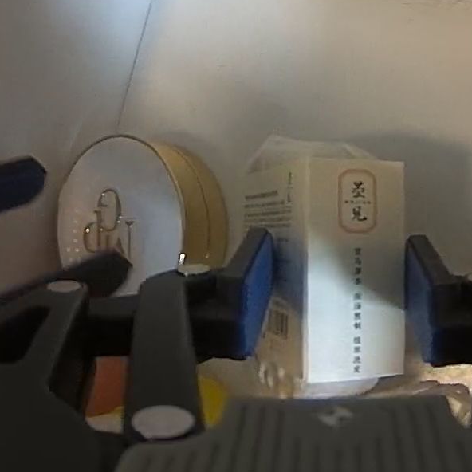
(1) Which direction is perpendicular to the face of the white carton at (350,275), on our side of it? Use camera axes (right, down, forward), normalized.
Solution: (0.26, -0.03, -0.97)
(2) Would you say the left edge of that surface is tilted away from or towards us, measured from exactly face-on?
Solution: Towards.
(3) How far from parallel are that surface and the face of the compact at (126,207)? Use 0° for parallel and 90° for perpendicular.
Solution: 47 degrees.
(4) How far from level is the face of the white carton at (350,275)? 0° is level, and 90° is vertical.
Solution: 50 degrees.
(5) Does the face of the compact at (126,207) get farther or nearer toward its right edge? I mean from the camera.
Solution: Nearer.
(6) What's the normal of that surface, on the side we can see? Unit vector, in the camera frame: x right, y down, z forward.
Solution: (-0.54, -0.01, -0.84)
